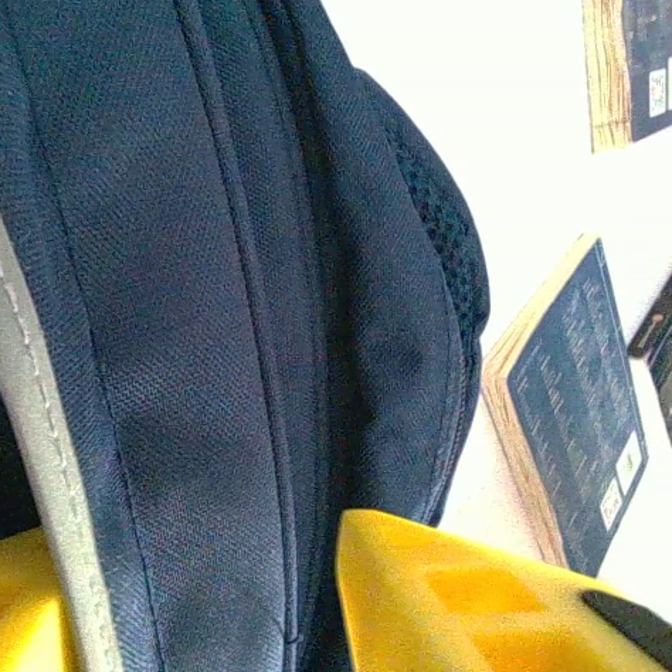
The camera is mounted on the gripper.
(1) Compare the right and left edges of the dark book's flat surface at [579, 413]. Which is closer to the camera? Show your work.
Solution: Normal (right, down, forward): (0.73, 0.07, -0.68)
Result: the left edge
